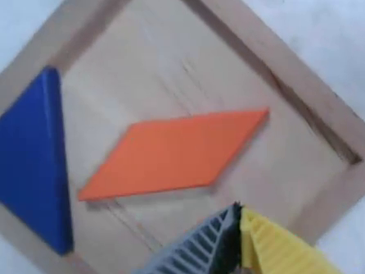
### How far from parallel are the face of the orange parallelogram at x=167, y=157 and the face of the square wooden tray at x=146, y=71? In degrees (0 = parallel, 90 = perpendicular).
3 deg

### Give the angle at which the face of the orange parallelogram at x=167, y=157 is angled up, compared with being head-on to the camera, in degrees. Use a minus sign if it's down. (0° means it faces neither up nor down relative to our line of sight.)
-5

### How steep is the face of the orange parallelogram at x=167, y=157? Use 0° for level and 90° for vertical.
3 deg

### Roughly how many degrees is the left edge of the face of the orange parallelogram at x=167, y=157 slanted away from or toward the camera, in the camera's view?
17 deg away

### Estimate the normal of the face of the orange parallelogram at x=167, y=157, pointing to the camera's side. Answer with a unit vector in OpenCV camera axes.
[-0.25, 0.03, -0.97]

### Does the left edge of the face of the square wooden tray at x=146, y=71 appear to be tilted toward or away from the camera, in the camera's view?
Away

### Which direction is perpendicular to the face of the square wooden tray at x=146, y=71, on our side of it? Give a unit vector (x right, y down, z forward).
[-0.23, 0.08, -0.97]

